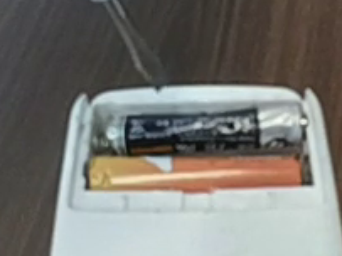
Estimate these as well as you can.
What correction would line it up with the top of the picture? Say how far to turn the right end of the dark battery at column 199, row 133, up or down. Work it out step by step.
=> Ends: right column 306, row 128; left column 93, row 137
Result: turn it down by 2°
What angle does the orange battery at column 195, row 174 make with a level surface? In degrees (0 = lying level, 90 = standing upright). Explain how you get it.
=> Ends: right column 302, row 172; left column 88, row 174
Axis, left to right (right, down, forward): x=1.00, y=-0.01, z=-0.07
Up: x=-0.58, y=-0.47, z=-0.66
Result: 32°
